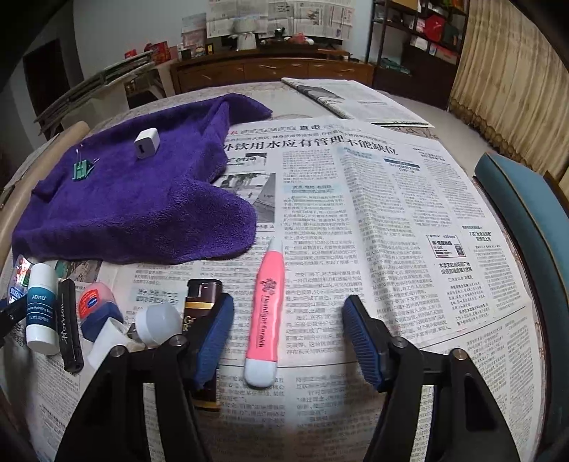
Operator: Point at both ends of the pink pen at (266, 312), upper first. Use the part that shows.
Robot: (276, 237) and (257, 387)
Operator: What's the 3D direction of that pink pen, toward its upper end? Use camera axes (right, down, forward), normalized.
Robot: [0.09, -0.79, 0.60]
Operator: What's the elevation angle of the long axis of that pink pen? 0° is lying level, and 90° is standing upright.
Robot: 0°
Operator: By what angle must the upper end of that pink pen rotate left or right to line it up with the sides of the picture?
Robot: turn it left by 7°
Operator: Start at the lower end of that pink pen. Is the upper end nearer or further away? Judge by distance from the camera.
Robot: further away
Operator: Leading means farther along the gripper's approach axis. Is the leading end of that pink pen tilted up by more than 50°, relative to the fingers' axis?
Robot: no
